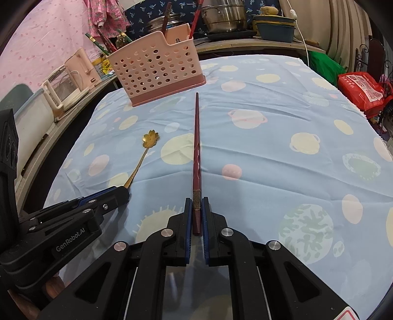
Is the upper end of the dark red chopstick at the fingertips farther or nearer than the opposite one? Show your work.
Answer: Ends: upper (197, 92); lower (196, 235)
Axis, lower to upper (right, down, forward): x=0.00, y=-0.75, z=0.66
Result: farther
